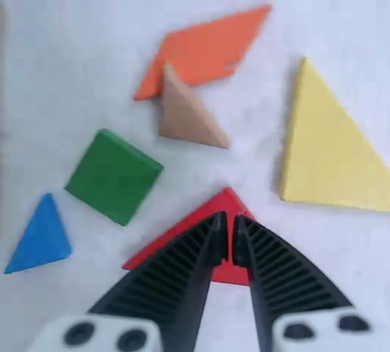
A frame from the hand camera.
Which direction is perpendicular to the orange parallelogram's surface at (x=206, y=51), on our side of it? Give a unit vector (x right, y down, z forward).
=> x=-0.10, y=0.18, z=-0.98
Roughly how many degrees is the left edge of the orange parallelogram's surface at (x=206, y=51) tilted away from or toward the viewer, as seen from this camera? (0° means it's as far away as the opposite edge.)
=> 4 degrees away
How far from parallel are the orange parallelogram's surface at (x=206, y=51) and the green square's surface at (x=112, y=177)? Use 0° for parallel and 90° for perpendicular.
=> 4 degrees
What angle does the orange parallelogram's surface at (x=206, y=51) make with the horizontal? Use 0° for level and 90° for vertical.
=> 1 degree
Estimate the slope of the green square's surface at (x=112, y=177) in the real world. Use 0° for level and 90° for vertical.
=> 3 degrees
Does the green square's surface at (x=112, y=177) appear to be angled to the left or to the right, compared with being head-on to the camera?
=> Left
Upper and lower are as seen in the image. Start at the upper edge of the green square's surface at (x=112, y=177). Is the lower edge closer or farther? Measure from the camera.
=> Farther
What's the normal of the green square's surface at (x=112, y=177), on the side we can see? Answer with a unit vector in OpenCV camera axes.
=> x=-0.09, y=0.25, z=-0.96
